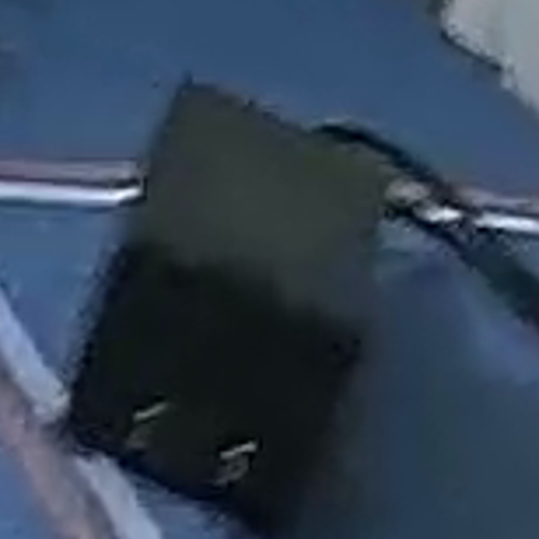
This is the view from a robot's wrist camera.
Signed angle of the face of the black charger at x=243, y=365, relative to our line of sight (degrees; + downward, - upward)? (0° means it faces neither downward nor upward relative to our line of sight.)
27
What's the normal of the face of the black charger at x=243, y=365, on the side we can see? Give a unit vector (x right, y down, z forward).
(-0.08, 0.42, -0.91)
